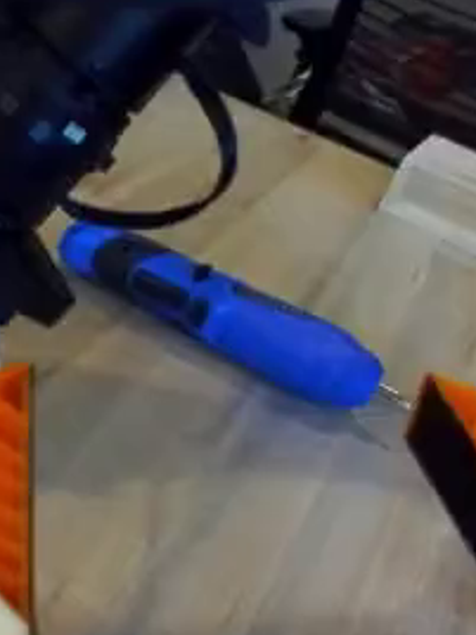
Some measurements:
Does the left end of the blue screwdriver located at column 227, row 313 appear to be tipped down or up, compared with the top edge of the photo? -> Up
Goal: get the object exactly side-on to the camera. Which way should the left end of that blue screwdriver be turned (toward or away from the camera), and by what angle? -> Turn it 11° toward the camera
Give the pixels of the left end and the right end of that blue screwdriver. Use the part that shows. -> column 64, row 232 and column 403, row 401
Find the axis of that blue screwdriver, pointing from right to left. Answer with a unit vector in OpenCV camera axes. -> x=-0.88, y=-0.45, z=0.16
